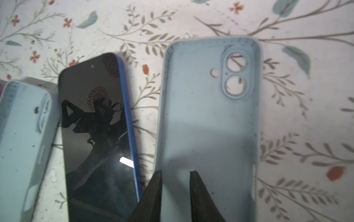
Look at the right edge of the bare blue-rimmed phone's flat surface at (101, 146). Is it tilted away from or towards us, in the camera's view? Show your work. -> Normal (right, down, forward): x=-0.19, y=-0.04, z=-0.98
Result: Towards us
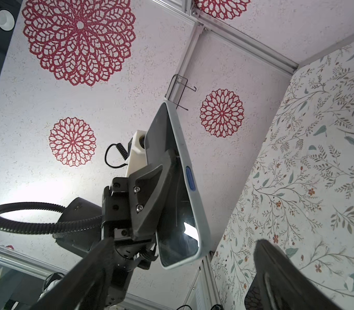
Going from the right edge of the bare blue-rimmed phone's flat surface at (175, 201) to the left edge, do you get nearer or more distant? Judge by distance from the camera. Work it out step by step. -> Normal (right, down, forward): x=-0.84, y=-0.14, z=-0.52
Result: More distant
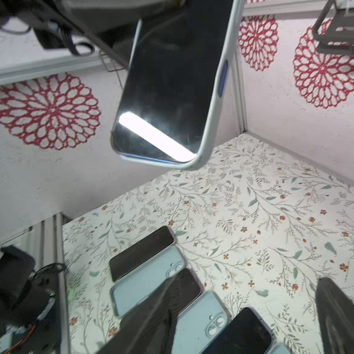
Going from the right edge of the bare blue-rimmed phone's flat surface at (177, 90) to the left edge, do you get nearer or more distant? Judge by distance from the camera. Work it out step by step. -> Normal (right, down, forward): x=-0.61, y=-0.17, z=-0.77
Result: More distant
